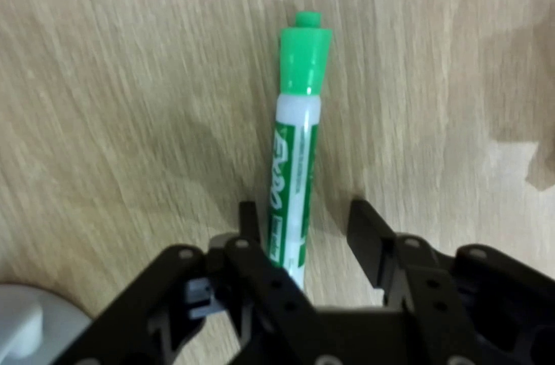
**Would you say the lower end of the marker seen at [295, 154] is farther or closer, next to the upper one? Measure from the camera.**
Farther.

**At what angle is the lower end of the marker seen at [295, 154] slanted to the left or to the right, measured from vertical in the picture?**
5 degrees left.

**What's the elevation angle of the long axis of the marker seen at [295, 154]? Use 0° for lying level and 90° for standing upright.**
1 degree.

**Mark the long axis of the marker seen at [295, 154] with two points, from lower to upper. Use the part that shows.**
[283, 286] and [307, 11]

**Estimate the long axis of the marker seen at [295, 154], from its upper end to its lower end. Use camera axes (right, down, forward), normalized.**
x=-0.07, y=0.94, z=0.34

